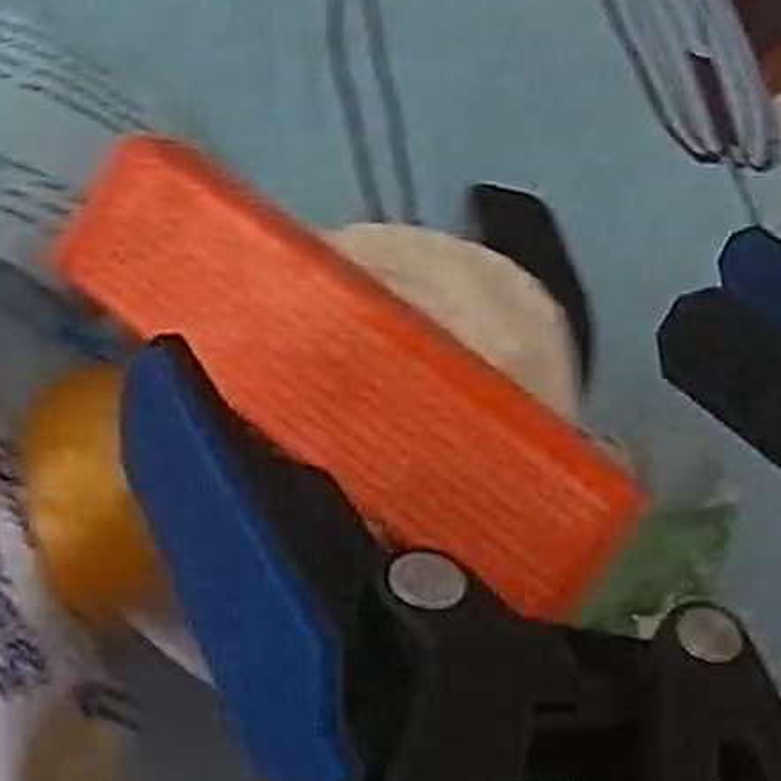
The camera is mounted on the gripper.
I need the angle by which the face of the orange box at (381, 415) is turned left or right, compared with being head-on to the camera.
6° left.
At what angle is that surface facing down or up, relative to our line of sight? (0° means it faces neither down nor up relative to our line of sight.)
2° down.
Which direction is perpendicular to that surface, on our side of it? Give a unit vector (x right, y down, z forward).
(-0.09, 0.02, -1.00)
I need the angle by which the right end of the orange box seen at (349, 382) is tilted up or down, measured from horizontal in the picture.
38° down.
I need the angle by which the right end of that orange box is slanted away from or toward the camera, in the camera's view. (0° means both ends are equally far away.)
6° toward.
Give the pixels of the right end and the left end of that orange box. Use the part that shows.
(598, 580) and (89, 186)
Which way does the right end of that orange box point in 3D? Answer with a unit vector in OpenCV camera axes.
(0.80, 0.60, -0.06)
